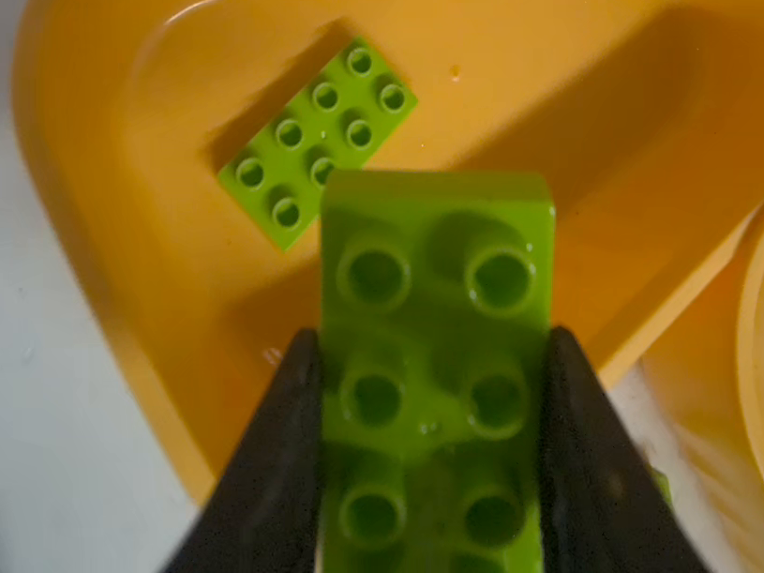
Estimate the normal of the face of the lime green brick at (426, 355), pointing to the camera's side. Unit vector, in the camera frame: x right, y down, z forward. x=-0.03, y=0.40, z=-0.92
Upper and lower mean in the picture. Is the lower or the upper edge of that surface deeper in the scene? lower
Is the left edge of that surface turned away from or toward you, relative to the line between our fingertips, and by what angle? toward by 1°
